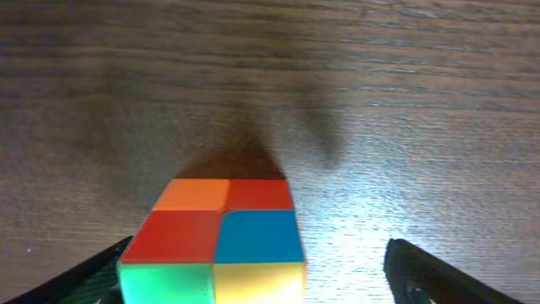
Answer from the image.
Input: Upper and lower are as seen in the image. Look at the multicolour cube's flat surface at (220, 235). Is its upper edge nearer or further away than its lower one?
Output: further away
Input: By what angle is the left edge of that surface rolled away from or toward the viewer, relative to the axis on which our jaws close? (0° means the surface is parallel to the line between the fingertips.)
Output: 1° toward
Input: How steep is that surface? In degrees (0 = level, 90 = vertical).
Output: 89°
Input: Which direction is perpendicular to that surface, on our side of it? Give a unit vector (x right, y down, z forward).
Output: x=0.02, y=-0.94, z=-0.33
